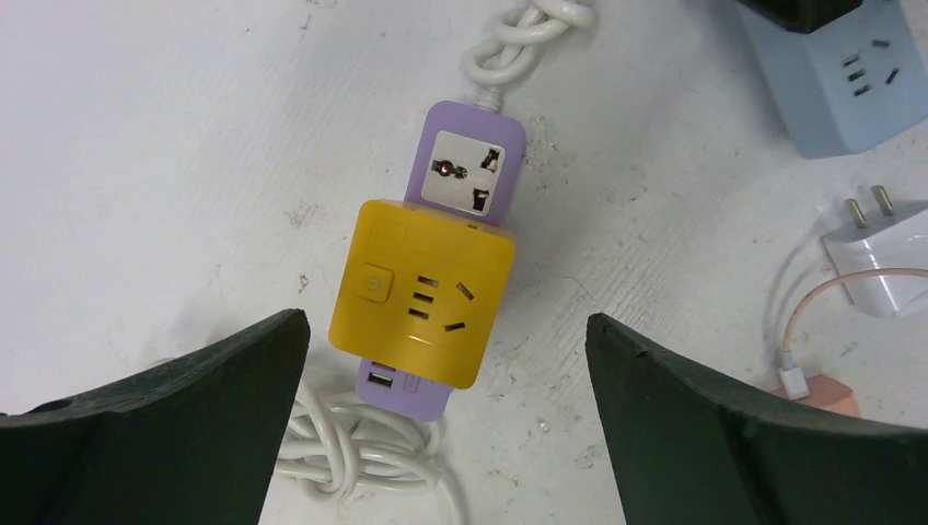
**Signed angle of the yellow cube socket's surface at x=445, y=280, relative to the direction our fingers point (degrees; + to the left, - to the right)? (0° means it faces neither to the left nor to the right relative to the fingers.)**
7

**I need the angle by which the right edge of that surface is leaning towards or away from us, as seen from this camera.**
7 degrees towards

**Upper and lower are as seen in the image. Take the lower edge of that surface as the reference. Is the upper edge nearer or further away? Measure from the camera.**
nearer

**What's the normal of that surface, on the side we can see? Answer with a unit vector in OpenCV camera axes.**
[-0.09, 0.11, -0.99]

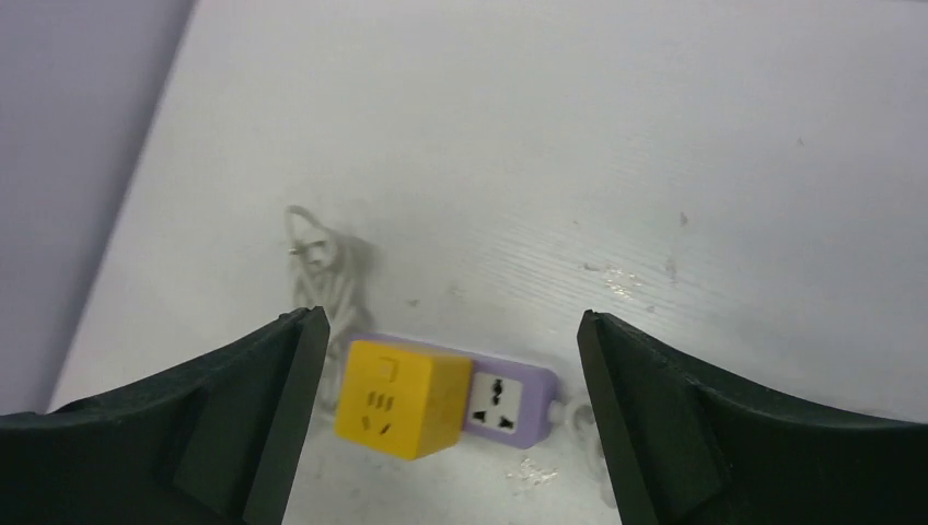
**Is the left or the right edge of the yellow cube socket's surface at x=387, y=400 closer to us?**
right

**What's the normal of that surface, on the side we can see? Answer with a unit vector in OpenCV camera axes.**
[-0.39, -0.19, -0.90]

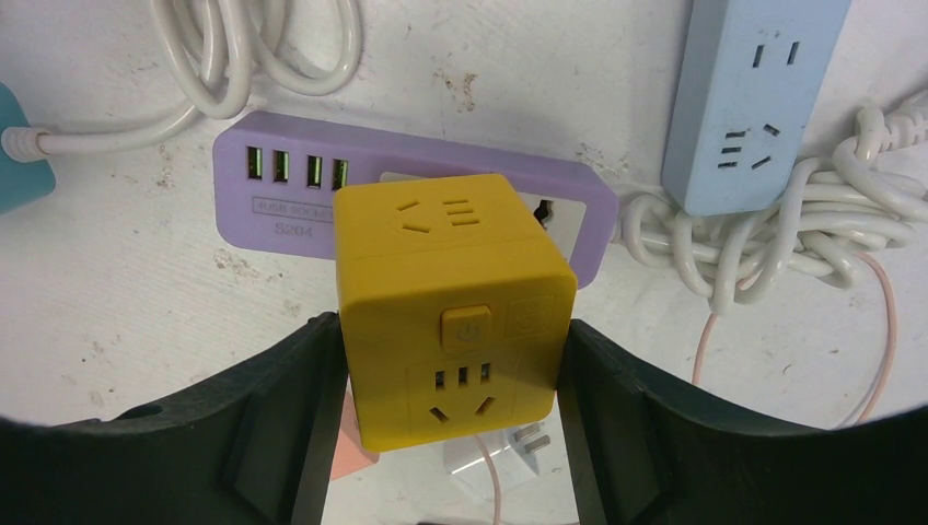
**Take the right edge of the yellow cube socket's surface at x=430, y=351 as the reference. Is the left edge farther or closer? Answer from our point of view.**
closer

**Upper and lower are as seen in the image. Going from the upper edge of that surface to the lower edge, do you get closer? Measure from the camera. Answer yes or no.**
no

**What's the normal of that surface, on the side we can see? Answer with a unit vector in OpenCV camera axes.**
[0.21, 0.53, -0.82]

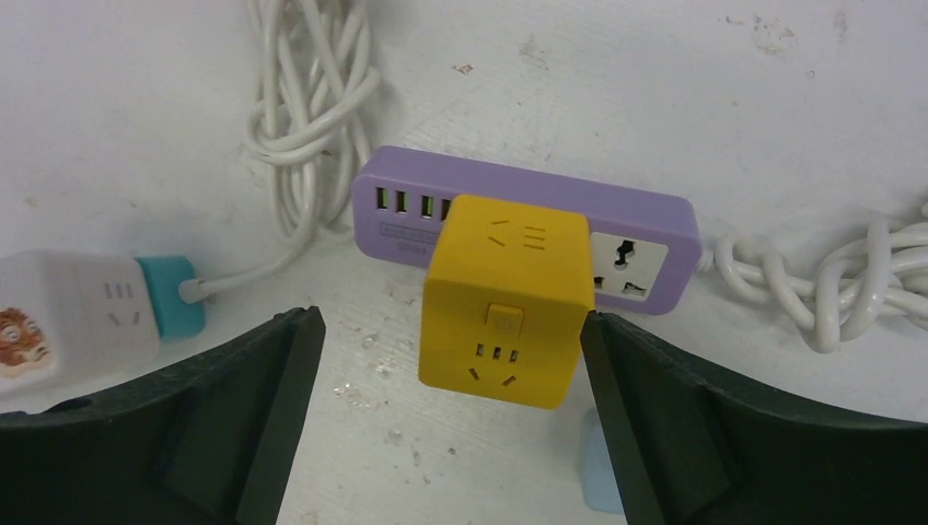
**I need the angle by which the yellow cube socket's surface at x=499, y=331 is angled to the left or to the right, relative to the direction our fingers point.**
9 degrees left

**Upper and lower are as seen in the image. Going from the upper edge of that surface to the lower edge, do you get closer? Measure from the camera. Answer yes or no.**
no

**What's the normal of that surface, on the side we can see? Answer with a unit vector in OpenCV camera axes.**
[-0.15, 0.51, -0.85]

